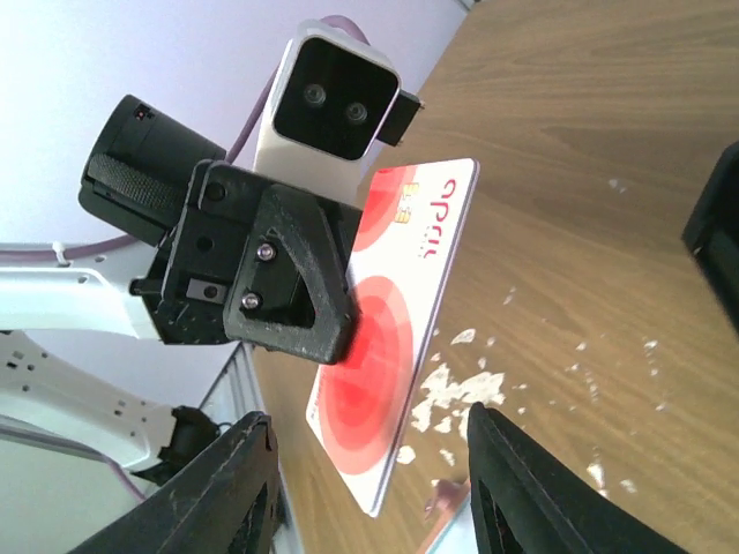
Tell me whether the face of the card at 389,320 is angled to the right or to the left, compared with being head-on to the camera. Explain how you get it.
Normal (right, down, forward): [-0.86, -0.22, -0.45]
Result: left
